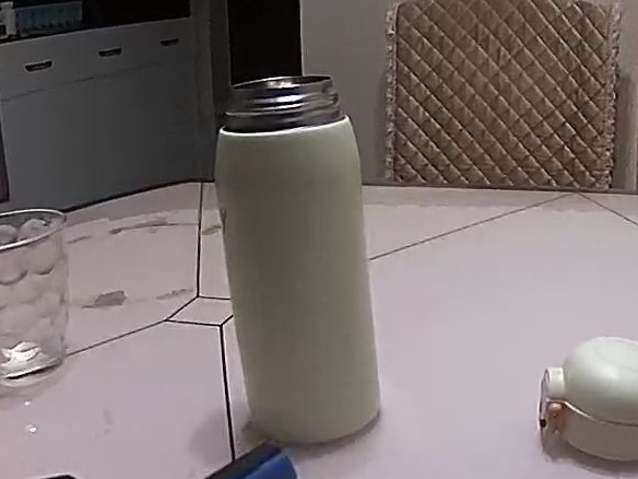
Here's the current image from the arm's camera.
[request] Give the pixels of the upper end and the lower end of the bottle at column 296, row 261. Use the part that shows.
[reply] column 288, row 76 and column 314, row 446
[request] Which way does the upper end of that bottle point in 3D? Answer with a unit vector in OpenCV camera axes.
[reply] (-0.06, -0.96, -0.27)
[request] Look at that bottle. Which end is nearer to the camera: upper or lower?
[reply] the upper end
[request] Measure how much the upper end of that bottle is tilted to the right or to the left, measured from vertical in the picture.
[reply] to the left by 4 degrees
